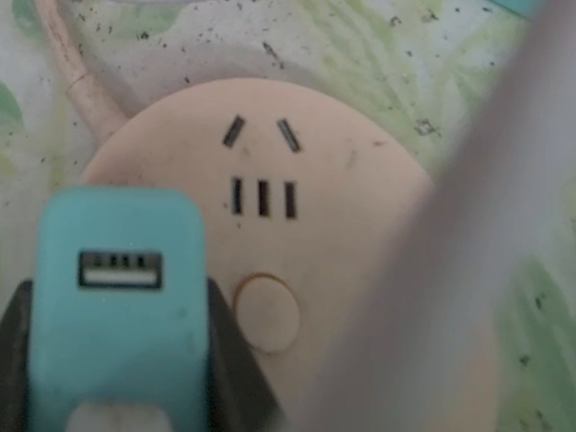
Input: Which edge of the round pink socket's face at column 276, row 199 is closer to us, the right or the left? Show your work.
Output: Normal (right, down, forward): [0.32, 0.02, -0.95]
Result: Left.
